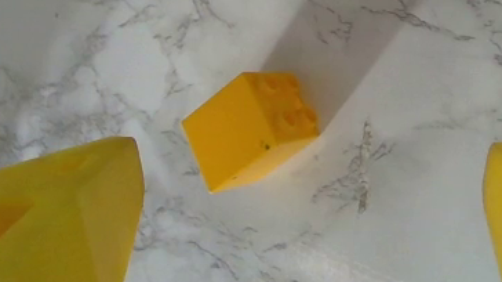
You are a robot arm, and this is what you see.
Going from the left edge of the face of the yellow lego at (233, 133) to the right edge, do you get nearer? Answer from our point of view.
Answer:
yep
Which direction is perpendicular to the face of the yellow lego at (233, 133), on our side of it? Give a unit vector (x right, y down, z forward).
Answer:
[-0.59, 0.10, -0.80]
